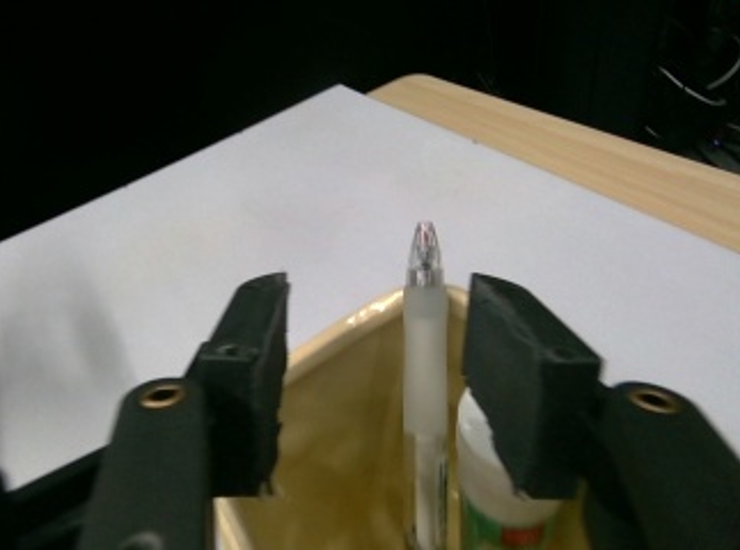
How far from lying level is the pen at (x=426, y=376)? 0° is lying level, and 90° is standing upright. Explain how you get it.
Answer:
Ends: upper (x=423, y=223); lower (x=430, y=548)
Axis, lower to upper (right, down, forward): [-0.04, -0.99, -0.10]
Up: [-0.17, -0.73, -0.66]
Result: 53°
